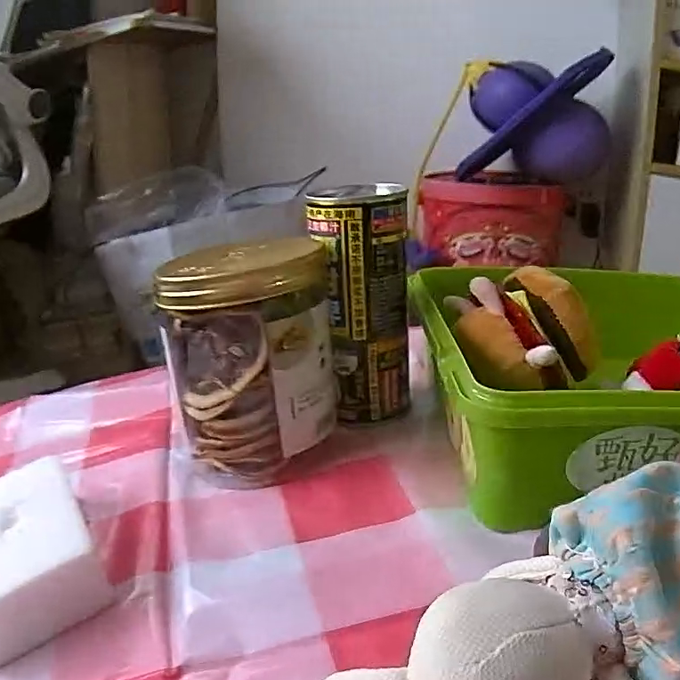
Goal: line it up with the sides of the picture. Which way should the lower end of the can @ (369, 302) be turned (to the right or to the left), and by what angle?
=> turn it left by 5°
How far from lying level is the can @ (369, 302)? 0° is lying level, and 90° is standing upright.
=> 87°
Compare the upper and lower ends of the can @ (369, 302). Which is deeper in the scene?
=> lower
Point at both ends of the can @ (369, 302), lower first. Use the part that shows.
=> (381, 422) and (358, 184)
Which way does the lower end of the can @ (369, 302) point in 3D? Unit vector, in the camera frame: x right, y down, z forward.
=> [0.13, 0.94, 0.32]
